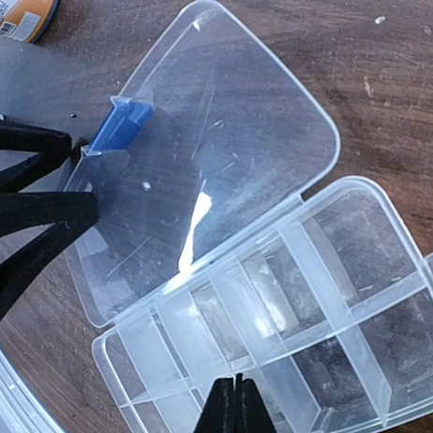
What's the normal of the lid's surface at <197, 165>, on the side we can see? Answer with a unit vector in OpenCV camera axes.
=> x=-0.53, y=0.00, z=-0.85
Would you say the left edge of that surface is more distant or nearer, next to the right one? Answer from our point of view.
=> More distant.
